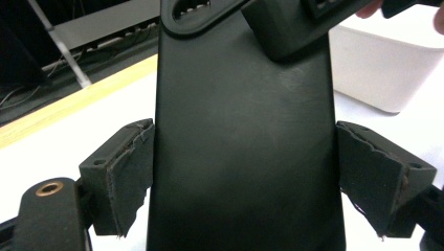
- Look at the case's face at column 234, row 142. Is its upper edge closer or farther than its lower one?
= Farther
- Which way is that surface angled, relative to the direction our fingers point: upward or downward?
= Up
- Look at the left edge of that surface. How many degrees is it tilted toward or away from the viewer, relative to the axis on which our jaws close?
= 2° away
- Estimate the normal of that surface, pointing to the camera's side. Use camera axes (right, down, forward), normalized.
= (-0.03, -0.25, -0.97)
